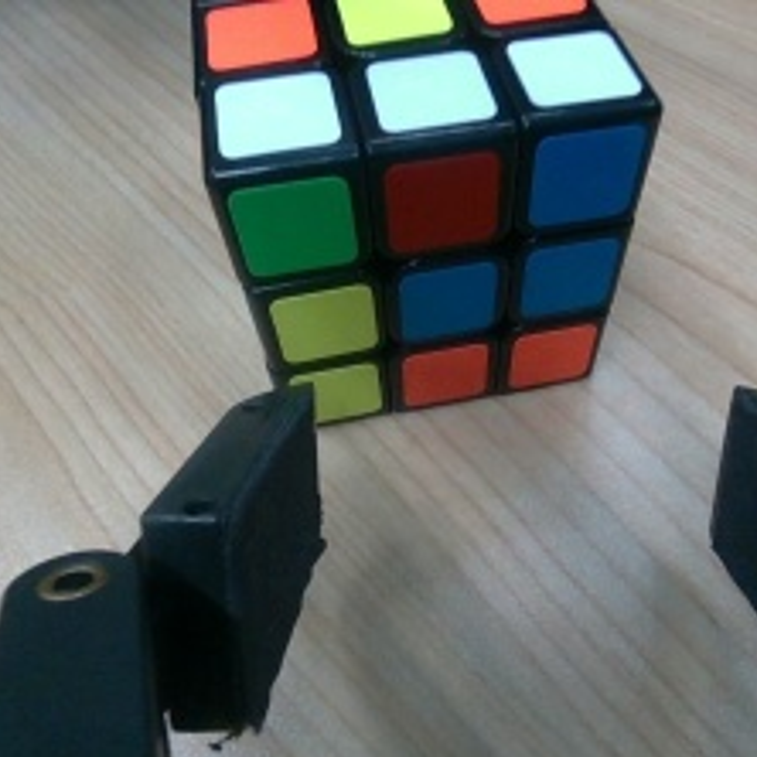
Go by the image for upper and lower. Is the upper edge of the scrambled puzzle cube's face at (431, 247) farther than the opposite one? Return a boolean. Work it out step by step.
Normal (right, down, forward): (0.18, 0.79, -0.59)
Result: False
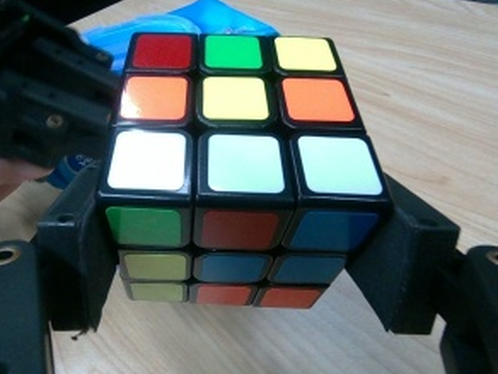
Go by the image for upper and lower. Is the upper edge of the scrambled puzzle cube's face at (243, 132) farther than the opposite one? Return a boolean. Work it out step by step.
Normal (right, down, forward): (0.16, -0.48, -0.86)
Result: True
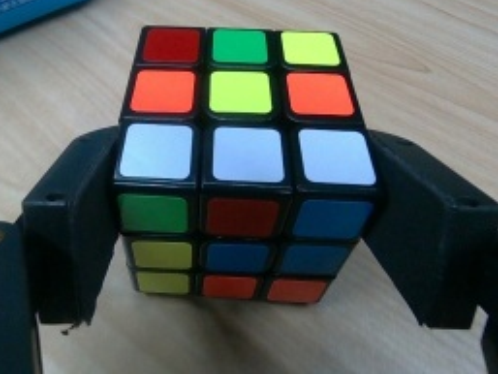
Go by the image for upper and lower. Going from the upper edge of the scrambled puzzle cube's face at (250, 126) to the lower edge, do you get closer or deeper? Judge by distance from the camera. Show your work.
Normal (right, down, forward): (0.11, -0.55, -0.83)
Result: Closer
